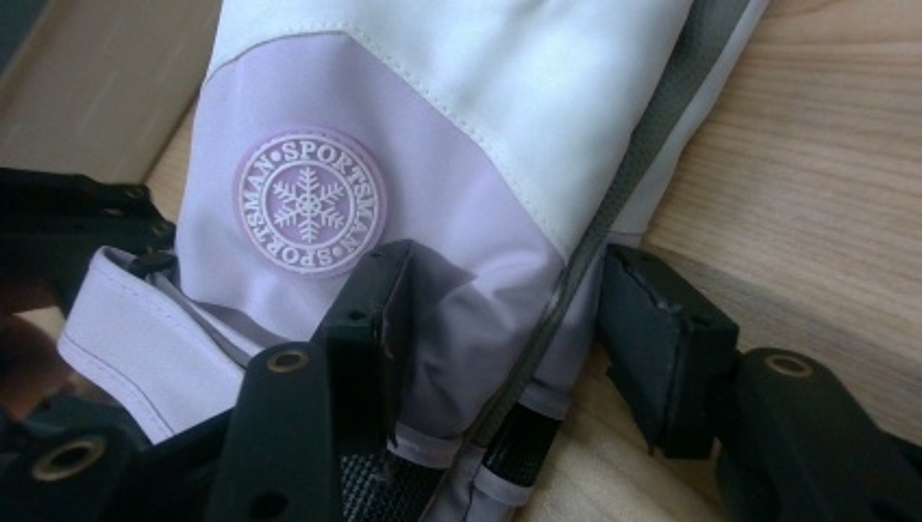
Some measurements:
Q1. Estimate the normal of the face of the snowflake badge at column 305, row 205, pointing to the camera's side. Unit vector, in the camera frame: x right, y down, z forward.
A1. [0.03, 0.22, -0.97]

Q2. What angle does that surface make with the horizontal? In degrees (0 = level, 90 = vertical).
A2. 45 degrees.

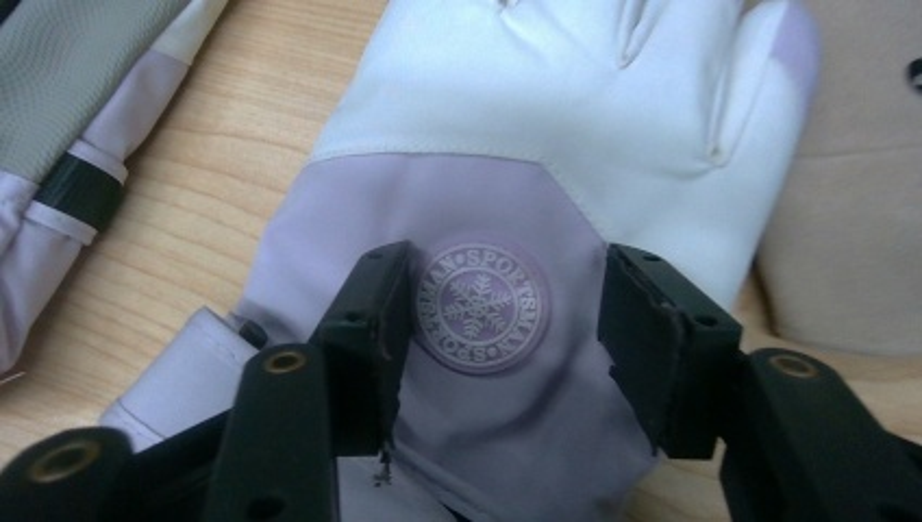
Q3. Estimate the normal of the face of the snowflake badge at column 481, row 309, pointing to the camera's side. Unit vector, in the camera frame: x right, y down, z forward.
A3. [-0.14, -0.07, -0.99]

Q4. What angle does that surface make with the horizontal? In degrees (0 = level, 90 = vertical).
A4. 15 degrees.

